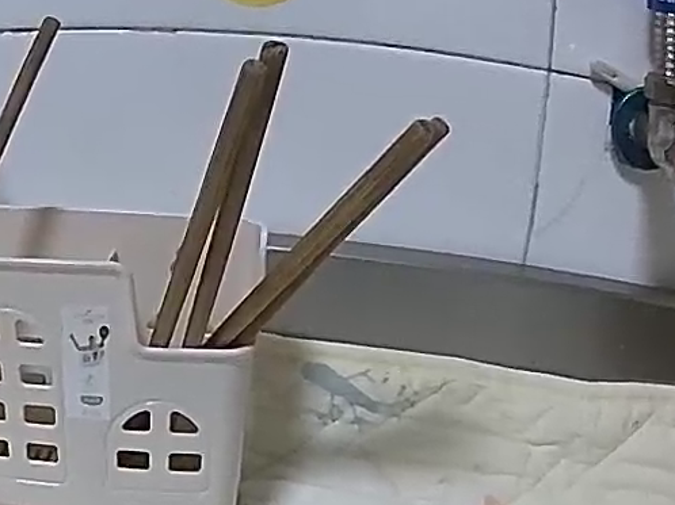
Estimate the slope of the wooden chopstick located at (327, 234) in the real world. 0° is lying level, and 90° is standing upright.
52°.

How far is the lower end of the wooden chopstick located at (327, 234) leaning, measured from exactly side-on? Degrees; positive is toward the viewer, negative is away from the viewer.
-34

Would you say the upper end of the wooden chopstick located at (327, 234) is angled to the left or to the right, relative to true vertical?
To the right.

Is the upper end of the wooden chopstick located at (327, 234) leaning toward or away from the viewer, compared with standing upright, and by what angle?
22° toward the viewer.

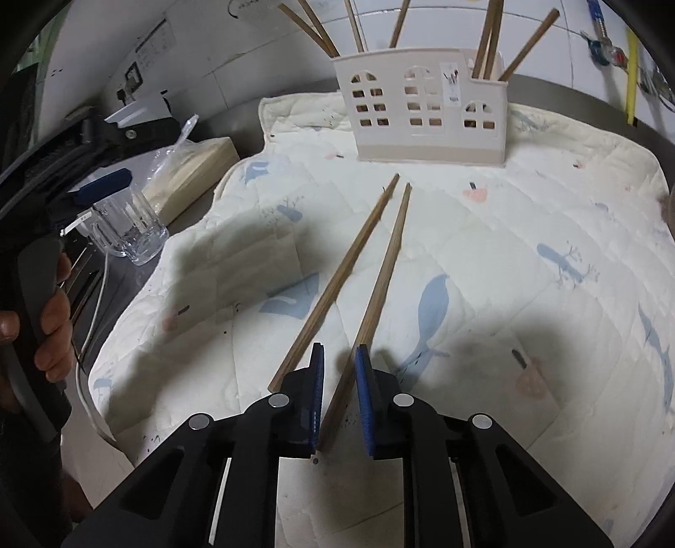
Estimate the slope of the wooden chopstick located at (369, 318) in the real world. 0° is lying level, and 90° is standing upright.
0°.

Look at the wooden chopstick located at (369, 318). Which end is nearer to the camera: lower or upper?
The lower end.

